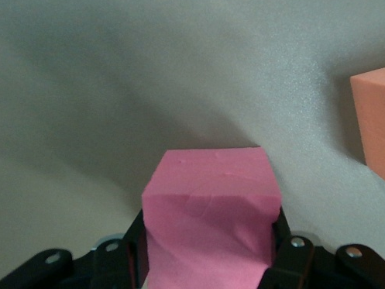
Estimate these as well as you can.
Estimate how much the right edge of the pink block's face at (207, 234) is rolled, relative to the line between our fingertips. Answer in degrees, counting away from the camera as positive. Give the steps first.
Normal (right, down, forward): x=-0.11, y=0.30, z=-0.95
Line between the fingertips: x=0.99, y=-0.01, z=-0.13
Result: 0

